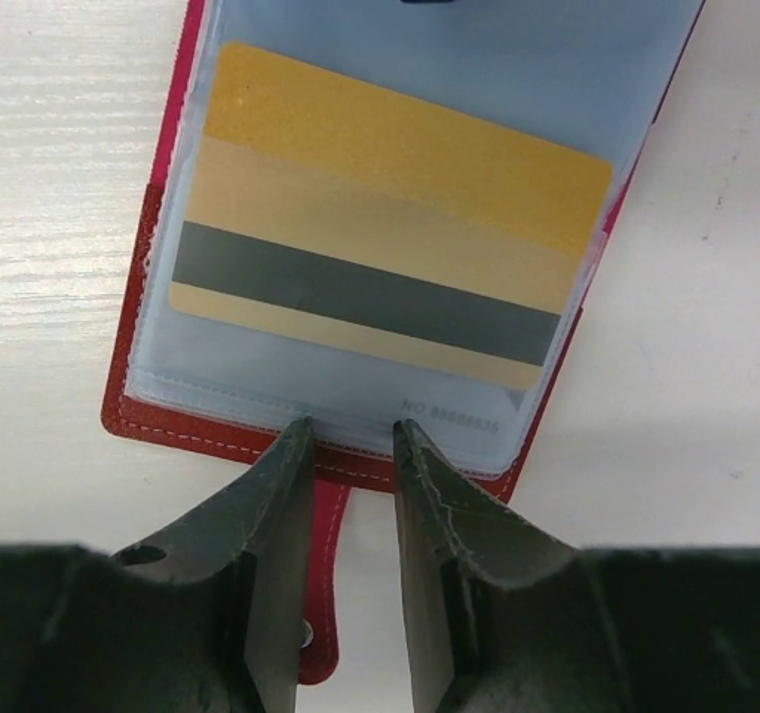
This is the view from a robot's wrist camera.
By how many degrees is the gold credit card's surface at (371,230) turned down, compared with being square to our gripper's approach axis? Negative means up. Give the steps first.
Normal (right, down, forward): [0.15, 0.31, -0.94]
Fingers: [-0.02, -0.77, 0.63]
Result: -33
